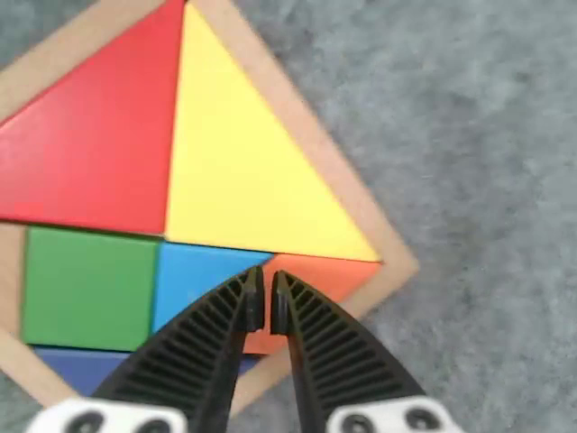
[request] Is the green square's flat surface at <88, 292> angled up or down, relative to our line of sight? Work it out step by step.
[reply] Normal (right, down, forward): x=0.15, y=0.19, z=-0.97
Result: Down
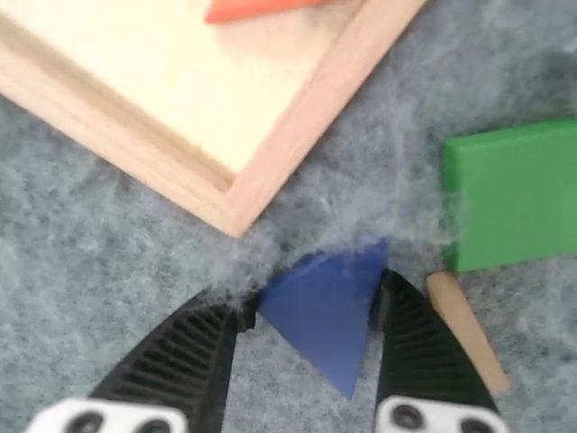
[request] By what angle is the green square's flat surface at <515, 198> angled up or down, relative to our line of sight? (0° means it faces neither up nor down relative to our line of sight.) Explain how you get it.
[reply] Normal (right, down, forward): x=0.02, y=0.39, z=-0.92
Result: 23 deg down
